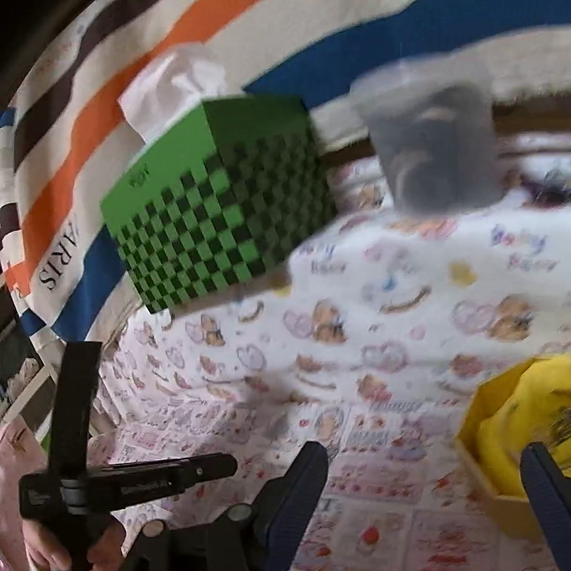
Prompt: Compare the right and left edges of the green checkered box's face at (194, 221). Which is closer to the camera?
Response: Right

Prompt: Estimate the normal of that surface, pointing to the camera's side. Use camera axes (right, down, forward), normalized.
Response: [-0.46, 0.49, -0.74]

